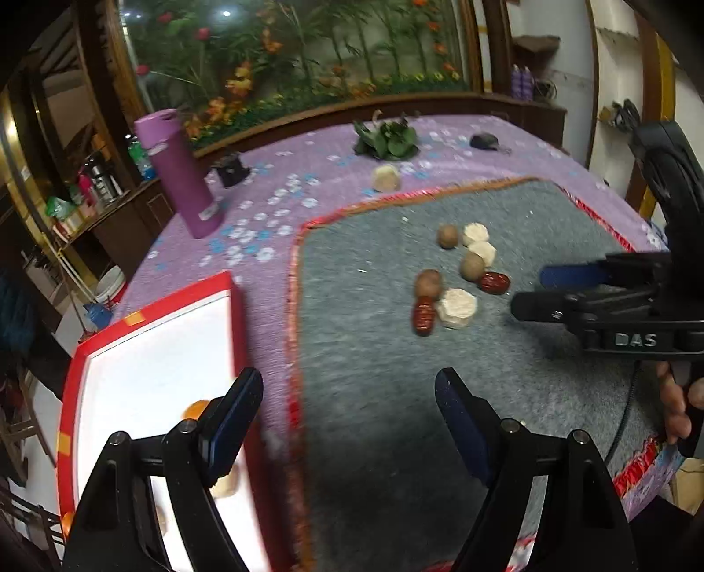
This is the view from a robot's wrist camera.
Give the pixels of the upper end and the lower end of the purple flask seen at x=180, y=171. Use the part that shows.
x=154, y=109 and x=210, y=233

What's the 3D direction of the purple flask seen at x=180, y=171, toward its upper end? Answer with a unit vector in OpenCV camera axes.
(-0.15, -0.69, -0.71)

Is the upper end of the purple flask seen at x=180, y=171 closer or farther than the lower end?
closer

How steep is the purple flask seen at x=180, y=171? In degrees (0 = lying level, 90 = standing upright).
88°

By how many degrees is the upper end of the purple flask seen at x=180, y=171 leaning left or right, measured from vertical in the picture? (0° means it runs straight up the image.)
left by 24°

